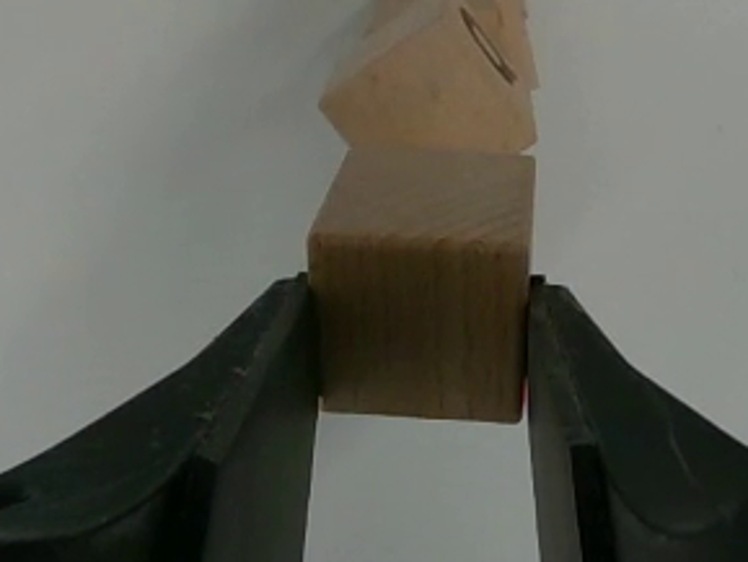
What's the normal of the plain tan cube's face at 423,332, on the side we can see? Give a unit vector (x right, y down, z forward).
x=-0.14, y=0.46, z=-0.88

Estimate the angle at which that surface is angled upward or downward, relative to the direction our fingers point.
29° upward.

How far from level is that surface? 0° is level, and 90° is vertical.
3°.

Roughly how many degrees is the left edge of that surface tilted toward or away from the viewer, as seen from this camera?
6° away from the viewer.

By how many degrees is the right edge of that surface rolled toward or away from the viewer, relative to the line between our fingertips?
3° toward the viewer.

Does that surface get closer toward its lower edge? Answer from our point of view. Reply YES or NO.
NO

